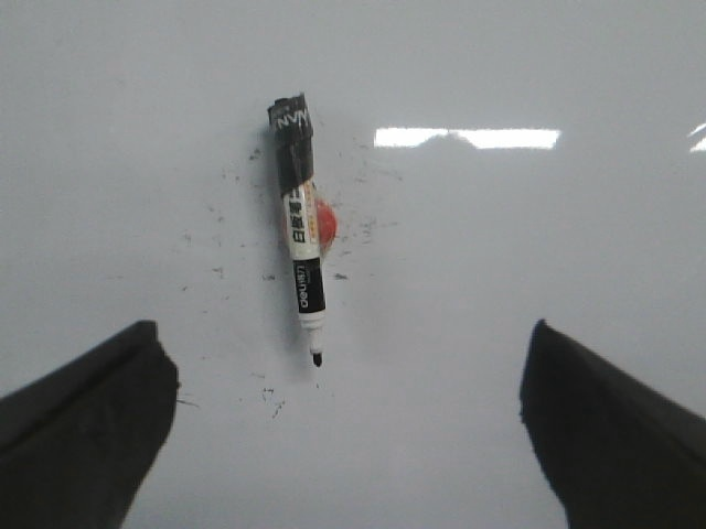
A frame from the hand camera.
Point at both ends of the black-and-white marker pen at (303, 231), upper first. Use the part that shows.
(287, 95) and (317, 366)

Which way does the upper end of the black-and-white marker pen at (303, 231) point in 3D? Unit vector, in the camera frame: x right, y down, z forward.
(-0.10, -0.98, -0.18)

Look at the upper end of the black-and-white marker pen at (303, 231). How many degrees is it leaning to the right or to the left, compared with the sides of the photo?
Left by 6 degrees

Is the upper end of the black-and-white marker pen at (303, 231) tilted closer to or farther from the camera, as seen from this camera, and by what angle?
Closer by 7 degrees

